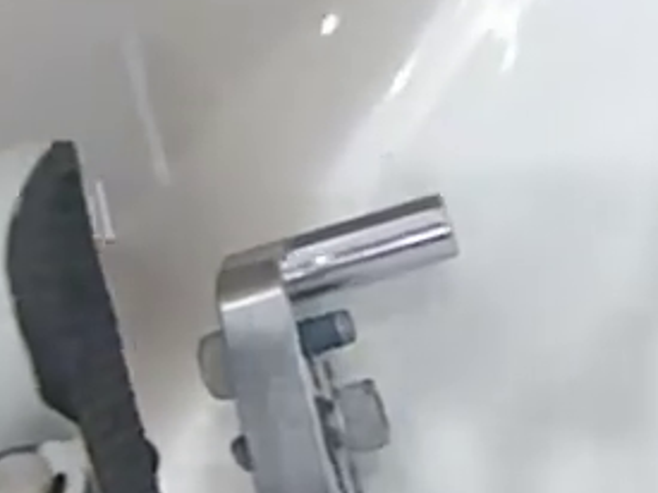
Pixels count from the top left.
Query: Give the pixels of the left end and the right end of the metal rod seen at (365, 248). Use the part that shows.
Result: (278, 274) and (452, 223)
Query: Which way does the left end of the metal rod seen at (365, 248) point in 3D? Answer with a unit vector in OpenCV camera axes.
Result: (-0.96, 0.28, 0.05)
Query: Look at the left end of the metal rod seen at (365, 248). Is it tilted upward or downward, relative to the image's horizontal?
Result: down
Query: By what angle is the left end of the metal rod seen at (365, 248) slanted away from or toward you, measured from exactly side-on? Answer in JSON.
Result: {"direction": "away", "degrees": 1}
